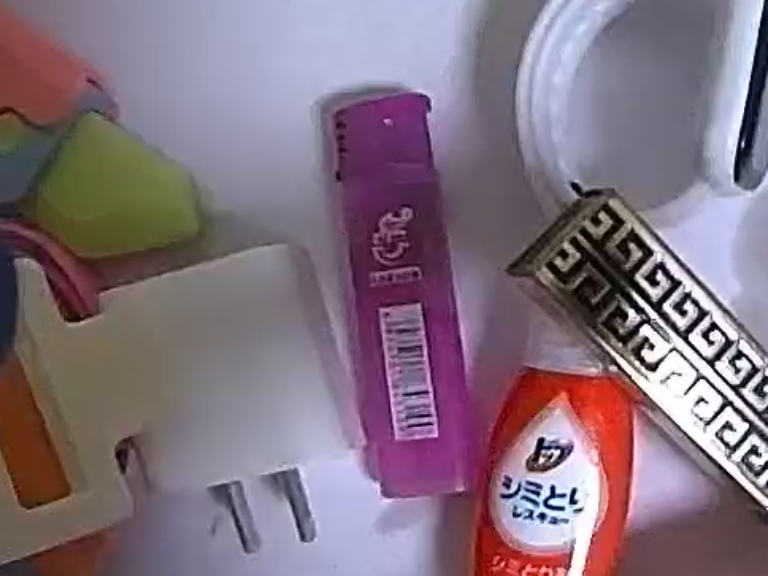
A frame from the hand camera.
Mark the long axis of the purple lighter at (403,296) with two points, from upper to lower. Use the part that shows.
(383,95) and (424,496)
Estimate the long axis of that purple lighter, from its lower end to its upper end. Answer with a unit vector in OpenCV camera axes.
[-0.09, -0.99, 0.08]
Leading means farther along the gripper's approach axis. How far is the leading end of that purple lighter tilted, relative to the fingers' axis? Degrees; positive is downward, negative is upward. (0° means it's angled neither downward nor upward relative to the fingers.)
-50
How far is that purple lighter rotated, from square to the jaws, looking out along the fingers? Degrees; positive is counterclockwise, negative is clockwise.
8
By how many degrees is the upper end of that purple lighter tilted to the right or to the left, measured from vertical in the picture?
6 deg left
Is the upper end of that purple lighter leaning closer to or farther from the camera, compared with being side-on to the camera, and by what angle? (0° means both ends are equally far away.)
4 deg farther
